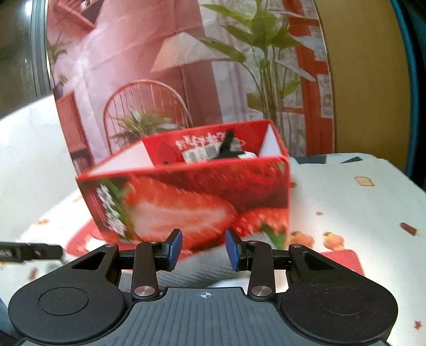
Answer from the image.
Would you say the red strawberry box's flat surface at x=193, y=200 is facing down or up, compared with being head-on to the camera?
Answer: down
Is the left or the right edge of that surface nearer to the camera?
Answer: the right edge
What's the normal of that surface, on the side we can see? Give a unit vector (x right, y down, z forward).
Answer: (-0.21, 0.41, -0.89)
